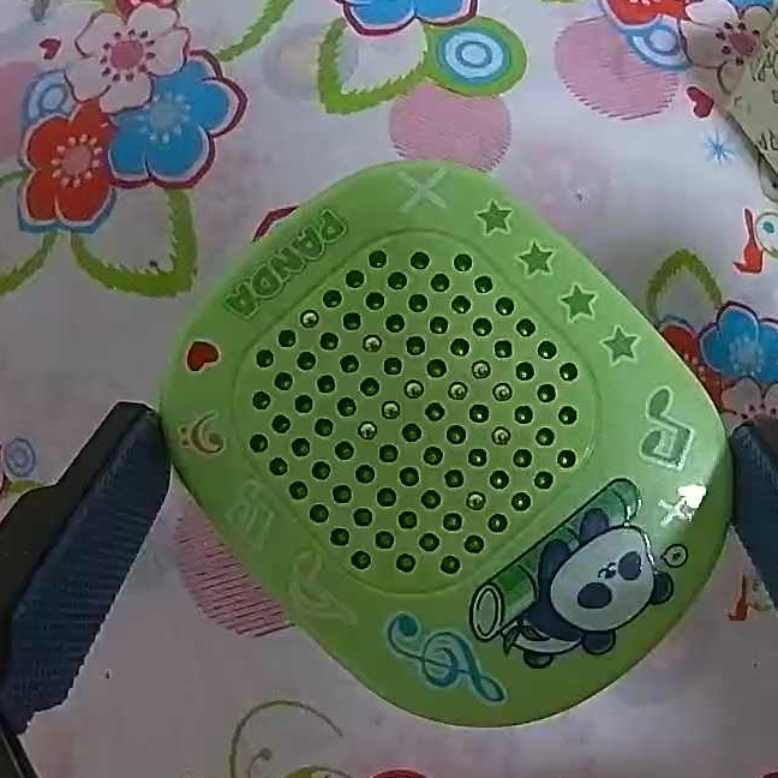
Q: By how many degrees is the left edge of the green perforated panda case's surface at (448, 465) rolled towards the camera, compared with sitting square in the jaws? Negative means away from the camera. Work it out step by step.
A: Normal (right, down, forward): x=-0.08, y=-0.07, z=-0.99
Line between the fingertips: x=1.00, y=0.01, z=-0.06
Result: -1
